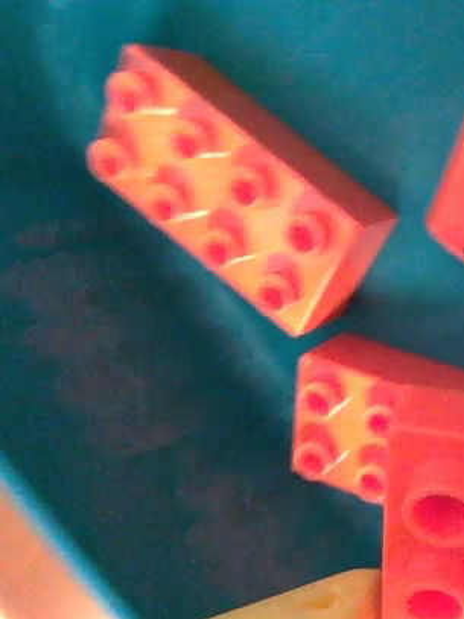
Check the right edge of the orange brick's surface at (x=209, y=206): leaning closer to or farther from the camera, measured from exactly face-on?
closer
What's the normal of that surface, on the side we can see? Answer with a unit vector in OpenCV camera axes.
[-0.60, 0.24, -0.77]
